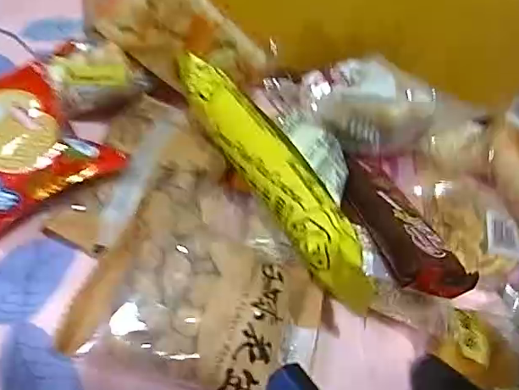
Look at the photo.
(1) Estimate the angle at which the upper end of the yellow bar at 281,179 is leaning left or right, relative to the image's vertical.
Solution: 37 degrees left.
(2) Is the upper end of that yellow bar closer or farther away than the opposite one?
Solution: Farther away.
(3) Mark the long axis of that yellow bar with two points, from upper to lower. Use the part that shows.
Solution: 179,58 and 371,309
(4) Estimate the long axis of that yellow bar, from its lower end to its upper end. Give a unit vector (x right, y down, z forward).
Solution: [-0.54, -0.73, 0.43]
